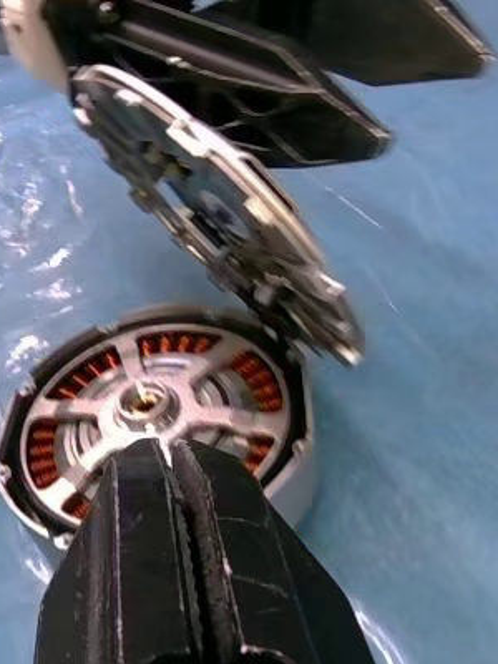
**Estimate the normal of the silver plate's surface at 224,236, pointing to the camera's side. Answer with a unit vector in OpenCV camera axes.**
(-0.67, 0.72, -0.18)

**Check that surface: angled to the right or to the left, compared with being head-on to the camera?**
to the left

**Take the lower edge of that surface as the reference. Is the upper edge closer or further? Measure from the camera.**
closer

